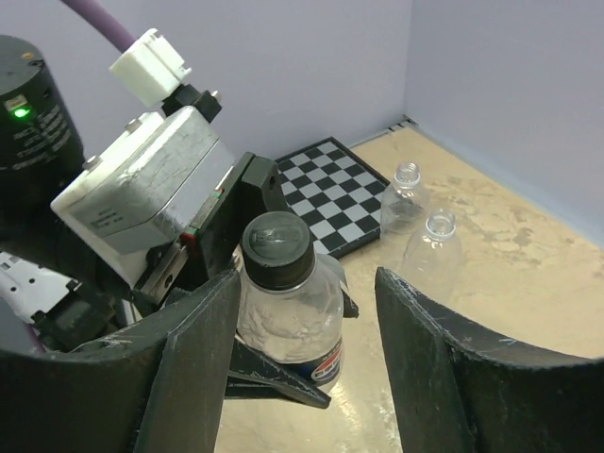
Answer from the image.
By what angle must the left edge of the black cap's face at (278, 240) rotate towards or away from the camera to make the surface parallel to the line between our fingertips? turn it away from the camera by 2 degrees
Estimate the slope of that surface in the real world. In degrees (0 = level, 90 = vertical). 13 degrees
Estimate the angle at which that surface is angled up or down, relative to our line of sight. up by 31 degrees
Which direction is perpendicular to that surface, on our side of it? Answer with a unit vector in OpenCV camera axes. [0.01, -0.55, -0.84]
